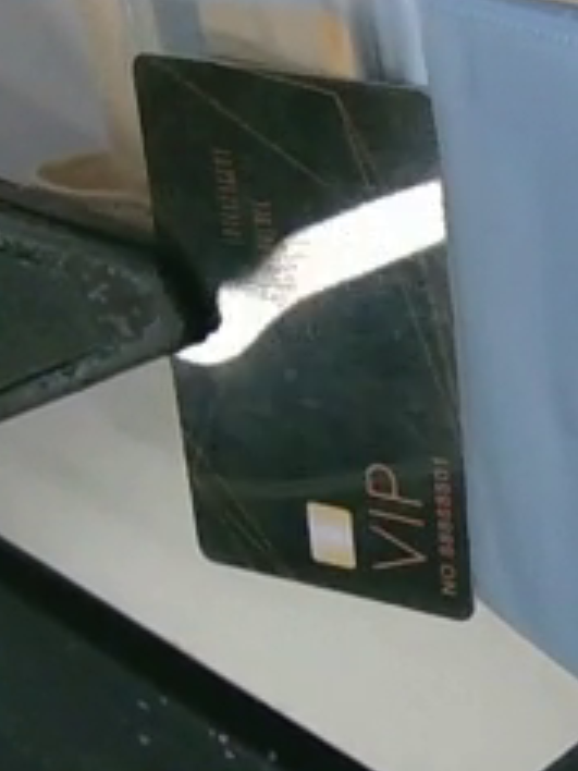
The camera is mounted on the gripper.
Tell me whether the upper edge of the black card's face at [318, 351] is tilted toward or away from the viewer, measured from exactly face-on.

toward

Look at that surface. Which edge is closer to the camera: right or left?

right

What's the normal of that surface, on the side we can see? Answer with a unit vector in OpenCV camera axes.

x=-0.73, y=0.33, z=-0.60

